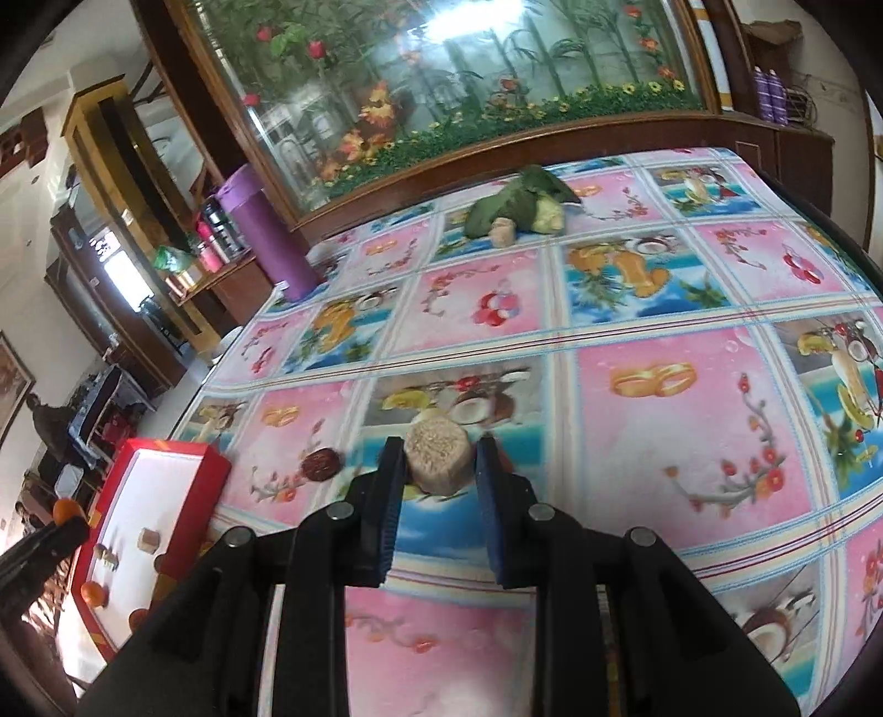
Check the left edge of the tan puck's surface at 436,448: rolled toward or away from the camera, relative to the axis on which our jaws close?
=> away
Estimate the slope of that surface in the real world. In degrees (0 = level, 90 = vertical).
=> 15 deg
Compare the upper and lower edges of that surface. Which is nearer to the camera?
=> lower
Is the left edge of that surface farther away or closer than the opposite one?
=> farther away
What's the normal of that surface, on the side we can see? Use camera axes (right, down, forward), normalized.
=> [-0.14, -0.63, -0.76]
